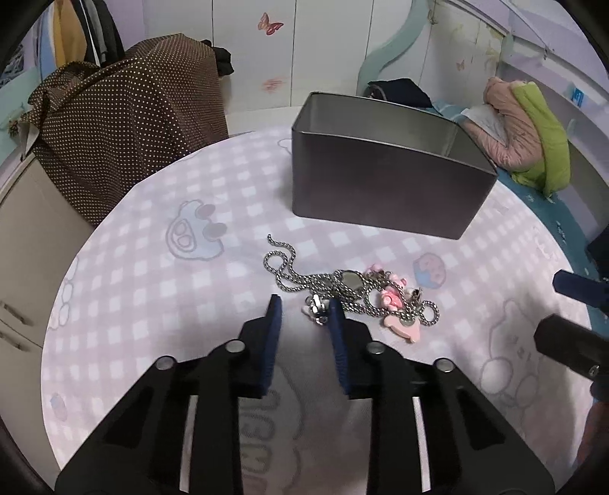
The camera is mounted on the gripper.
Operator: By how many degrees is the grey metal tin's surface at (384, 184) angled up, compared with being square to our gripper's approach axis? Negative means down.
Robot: -37
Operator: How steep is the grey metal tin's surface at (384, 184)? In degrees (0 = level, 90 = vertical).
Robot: 90°
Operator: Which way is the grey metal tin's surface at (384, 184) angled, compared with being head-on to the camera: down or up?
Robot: down
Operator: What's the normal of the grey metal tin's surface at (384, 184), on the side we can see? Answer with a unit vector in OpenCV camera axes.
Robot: [-0.15, 0.79, -0.60]
